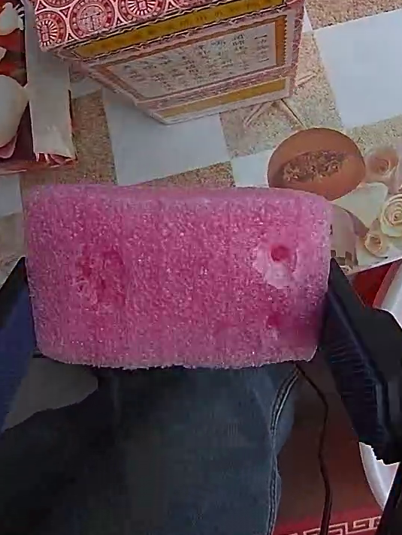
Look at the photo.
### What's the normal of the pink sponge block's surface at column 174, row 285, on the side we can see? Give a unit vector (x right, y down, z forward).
x=0.04, y=0.25, z=-0.97

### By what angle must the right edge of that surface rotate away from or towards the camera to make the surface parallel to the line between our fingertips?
turn it 1° away from the camera

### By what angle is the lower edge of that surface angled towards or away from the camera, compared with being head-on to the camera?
17° away from the camera

